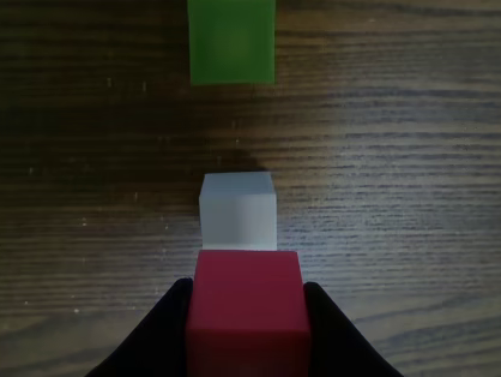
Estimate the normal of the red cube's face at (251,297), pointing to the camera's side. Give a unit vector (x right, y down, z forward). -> [0.02, -0.85, -0.53]
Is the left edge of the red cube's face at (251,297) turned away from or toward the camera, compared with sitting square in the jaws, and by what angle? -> toward the camera by 2°
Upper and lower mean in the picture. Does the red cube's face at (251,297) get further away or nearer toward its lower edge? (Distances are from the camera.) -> nearer
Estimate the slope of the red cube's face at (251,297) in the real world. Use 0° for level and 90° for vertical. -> 76°
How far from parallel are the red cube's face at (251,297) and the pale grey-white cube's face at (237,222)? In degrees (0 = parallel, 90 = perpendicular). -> 69°
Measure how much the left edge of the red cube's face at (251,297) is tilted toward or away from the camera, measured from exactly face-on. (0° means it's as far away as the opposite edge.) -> toward the camera by 2°
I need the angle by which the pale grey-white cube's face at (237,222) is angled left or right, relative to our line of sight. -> right by 1°
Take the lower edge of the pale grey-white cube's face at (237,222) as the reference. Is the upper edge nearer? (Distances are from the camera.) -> yes
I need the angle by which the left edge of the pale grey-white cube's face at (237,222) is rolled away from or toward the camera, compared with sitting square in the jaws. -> toward the camera by 6°
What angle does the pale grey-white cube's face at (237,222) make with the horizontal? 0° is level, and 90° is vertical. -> 8°
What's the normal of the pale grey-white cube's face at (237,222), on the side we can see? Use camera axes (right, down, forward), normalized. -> [0.05, 0.19, -0.98]
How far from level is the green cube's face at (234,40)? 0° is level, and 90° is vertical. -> 1°
